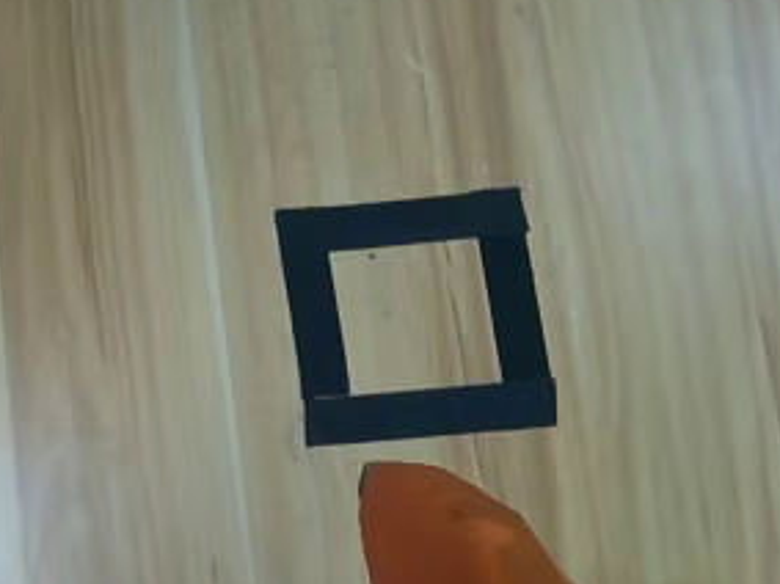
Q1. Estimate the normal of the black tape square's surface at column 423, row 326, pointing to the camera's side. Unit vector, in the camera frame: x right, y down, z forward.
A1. [0.26, -0.28, -0.93]

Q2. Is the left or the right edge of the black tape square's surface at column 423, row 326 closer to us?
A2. left

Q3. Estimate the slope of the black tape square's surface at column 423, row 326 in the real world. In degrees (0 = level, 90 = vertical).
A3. 0 degrees

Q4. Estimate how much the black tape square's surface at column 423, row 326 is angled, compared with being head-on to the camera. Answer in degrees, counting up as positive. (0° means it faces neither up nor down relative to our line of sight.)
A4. 15

